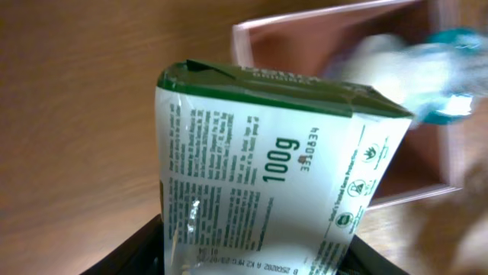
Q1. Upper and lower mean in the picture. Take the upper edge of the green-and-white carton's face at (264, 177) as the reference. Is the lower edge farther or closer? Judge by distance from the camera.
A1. Farther

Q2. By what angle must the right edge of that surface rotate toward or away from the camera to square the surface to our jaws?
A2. Turn it 2 degrees away from the camera

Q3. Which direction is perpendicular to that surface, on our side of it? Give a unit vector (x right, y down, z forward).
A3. (-0.05, 0.40, -0.92)

